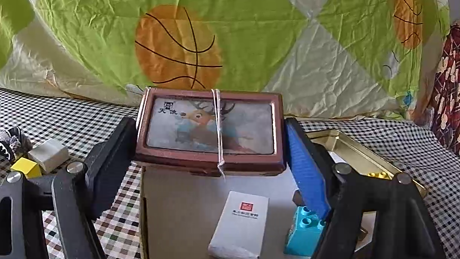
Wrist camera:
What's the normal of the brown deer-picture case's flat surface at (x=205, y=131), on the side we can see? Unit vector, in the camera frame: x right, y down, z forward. (0.06, -0.39, -0.92)
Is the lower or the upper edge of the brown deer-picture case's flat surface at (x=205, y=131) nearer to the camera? Lower.
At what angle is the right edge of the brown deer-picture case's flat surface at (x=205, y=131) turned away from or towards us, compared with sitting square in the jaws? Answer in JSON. {"direction": "towards", "degrees": 1}
